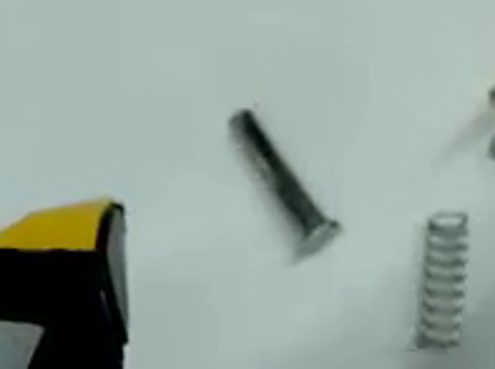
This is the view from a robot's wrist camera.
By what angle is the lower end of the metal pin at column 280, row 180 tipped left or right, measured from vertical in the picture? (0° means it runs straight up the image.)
right by 35°
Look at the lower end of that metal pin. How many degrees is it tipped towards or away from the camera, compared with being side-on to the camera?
towards by 17°
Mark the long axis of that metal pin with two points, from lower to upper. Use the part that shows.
column 327, row 244 and column 236, row 113
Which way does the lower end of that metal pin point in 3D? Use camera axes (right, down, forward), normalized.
[0.50, 0.81, -0.32]
